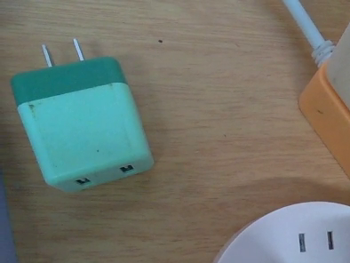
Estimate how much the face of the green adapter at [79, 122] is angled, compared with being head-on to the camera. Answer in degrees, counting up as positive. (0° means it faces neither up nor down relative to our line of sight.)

19

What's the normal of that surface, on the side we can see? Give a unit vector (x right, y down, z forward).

(-0.03, -0.31, -0.95)

